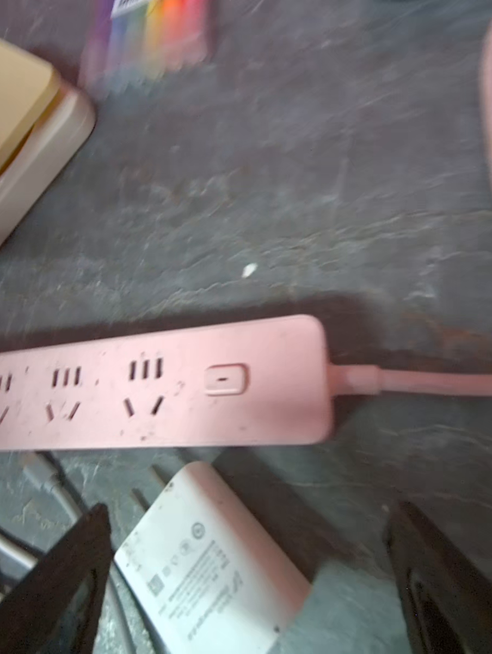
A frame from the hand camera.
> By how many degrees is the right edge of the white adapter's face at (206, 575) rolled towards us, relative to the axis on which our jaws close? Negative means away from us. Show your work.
Normal (right, down, forward): (-0.33, -0.30, -0.90)
Line between the fingertips: (1.00, 0.01, 0.00)
Result: 19
